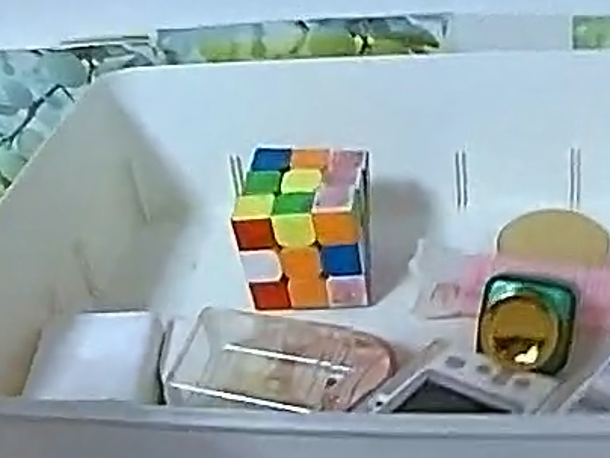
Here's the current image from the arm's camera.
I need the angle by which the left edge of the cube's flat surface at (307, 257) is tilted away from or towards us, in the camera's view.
Away by 8 deg.

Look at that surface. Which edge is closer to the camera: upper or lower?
Upper.

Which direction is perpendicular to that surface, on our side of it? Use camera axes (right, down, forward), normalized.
[-0.11, 0.57, -0.81]

